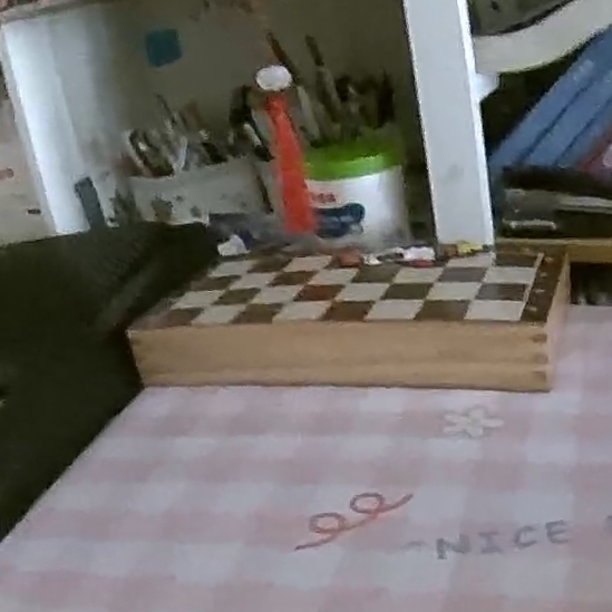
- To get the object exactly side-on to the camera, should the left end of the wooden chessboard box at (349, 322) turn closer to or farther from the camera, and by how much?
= Turn it 20 degrees closer to the camera.
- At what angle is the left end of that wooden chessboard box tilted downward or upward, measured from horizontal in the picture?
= 2 degrees down.
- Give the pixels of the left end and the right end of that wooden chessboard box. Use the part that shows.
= (129, 335) and (569, 321)
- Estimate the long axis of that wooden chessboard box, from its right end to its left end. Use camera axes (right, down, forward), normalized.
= [-0.93, 0.04, 0.37]
